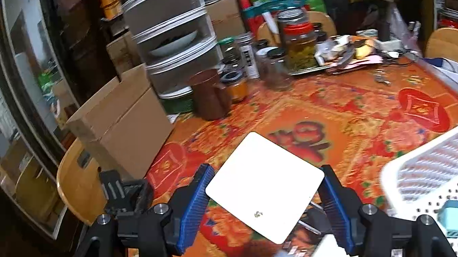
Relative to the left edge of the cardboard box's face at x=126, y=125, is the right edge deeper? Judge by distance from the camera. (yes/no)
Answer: yes
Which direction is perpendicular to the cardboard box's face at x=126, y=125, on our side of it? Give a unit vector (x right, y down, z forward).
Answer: x=0.91, y=-0.10, z=-0.41
